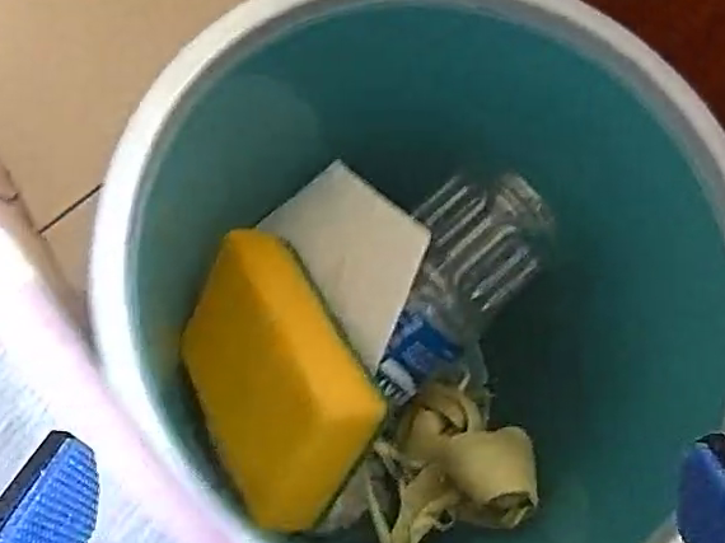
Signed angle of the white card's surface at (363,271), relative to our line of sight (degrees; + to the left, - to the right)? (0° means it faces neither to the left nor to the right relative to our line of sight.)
49
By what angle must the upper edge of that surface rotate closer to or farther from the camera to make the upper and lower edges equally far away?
Turn it 4 deg closer to the camera.
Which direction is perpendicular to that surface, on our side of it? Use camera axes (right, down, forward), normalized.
[-0.76, -0.04, -0.65]
